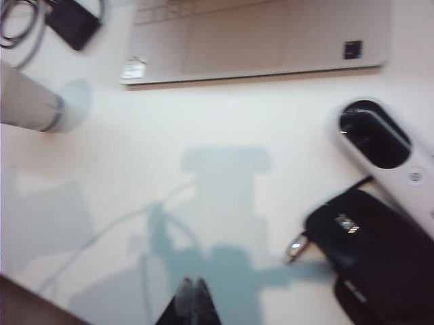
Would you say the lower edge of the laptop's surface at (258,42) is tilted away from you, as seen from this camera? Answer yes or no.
no
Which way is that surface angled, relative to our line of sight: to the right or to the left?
to the left
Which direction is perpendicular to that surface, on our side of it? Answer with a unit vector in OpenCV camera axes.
(-0.41, -0.22, -0.89)
